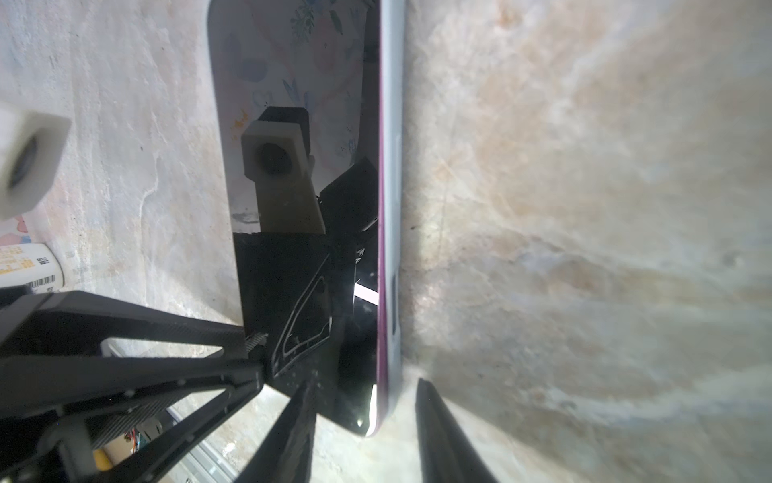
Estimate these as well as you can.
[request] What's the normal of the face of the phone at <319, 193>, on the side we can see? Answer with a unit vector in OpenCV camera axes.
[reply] x=-0.37, y=0.22, z=-0.90
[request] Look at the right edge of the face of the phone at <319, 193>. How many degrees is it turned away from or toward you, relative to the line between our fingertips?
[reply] Toward by 26°.
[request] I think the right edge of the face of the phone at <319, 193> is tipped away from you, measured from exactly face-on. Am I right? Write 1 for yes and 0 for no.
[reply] 0
